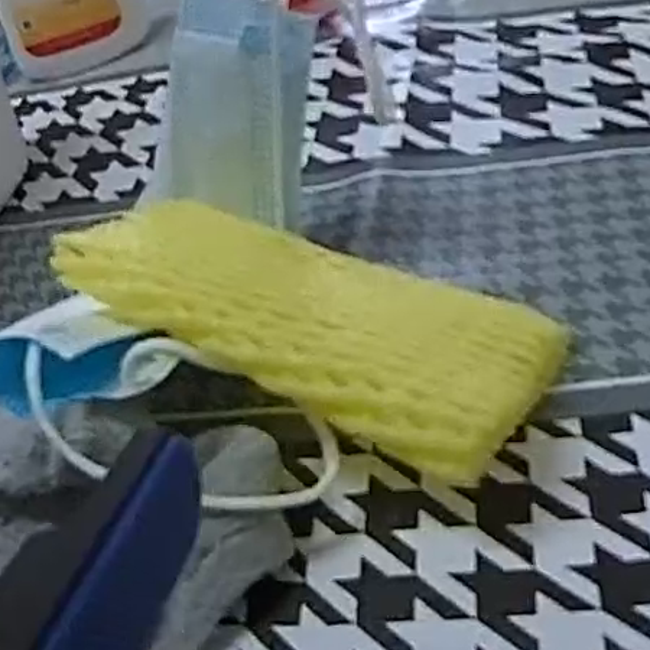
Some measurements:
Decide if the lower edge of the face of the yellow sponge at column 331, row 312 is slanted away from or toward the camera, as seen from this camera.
Toward the camera
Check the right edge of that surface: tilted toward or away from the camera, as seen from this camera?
Away from the camera
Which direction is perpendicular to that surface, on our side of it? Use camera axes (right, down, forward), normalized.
(0.10, -0.84, -0.53)
